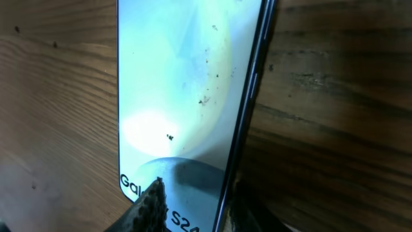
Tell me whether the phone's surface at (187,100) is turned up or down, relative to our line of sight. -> down
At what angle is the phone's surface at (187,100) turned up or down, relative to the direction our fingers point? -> 9° up
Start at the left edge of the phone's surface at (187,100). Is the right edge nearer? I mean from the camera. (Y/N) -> Y
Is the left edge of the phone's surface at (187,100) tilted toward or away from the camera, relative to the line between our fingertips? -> away
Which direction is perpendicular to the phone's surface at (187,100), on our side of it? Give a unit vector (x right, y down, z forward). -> x=-0.54, y=0.23, z=-0.81
